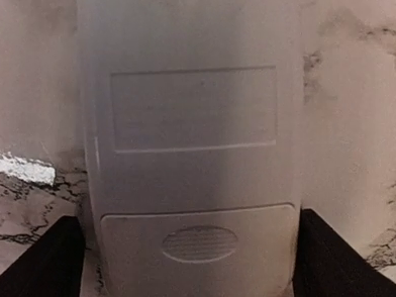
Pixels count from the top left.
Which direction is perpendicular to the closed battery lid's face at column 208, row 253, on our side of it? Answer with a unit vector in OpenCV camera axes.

(0.07, 0.30, -0.95)

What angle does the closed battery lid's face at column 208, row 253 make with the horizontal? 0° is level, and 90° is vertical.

1 degree.

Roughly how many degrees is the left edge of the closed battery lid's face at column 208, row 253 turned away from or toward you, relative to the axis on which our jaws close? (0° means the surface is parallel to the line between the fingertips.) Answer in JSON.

{"direction": "toward", "degrees": 1}

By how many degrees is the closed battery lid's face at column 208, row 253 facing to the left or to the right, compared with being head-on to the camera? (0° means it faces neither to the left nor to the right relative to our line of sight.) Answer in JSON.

{"direction": "right", "degrees": 6}

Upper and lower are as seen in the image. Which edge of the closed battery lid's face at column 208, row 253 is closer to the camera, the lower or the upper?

Upper.

